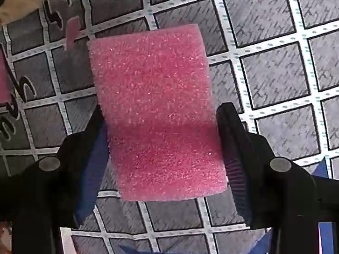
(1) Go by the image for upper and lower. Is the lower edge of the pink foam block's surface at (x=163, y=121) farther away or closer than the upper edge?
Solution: farther away
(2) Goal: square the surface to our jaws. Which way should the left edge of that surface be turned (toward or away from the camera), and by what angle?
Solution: turn it toward the camera by 7°
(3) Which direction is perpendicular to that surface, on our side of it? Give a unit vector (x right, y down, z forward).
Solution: [-0.10, 0.31, -0.95]
